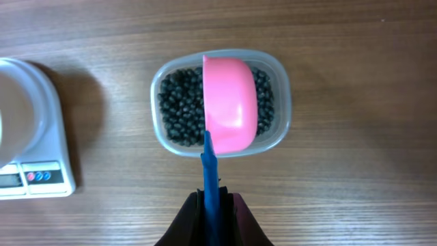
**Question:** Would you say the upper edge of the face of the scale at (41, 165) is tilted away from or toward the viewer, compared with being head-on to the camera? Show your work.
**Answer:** Normal (right, down, forward): x=-0.08, y=0.21, z=-0.97
Result: toward

